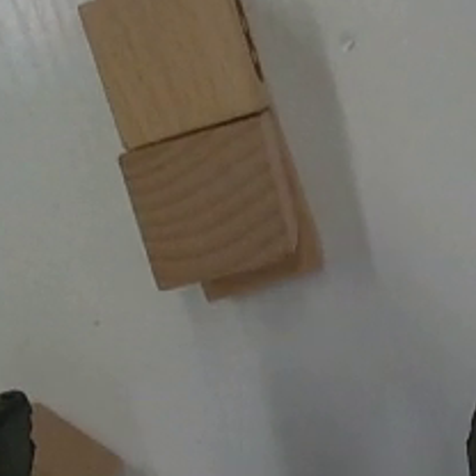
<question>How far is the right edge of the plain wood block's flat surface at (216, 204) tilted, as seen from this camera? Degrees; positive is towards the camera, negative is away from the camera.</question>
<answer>8</answer>
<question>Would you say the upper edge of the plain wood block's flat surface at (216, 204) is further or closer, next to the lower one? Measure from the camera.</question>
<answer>closer</answer>
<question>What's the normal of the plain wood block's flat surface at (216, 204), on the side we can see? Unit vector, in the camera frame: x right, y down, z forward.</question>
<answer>[-0.11, 0.19, -0.98]</answer>
